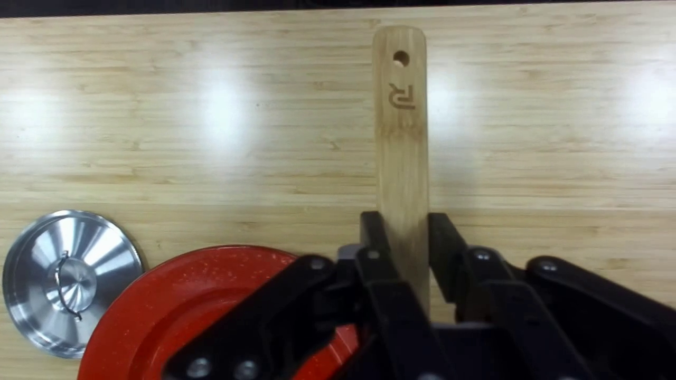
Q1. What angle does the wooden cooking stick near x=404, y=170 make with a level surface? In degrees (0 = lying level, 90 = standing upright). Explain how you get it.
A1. Ends: lower x=411, y=310; upper x=396, y=26
Axis, upper to lower (right, down, forward): (0.06, 1.00, 0.05)
Up: (-0.05, 0.03, -1.00)
Result: 1 degree.

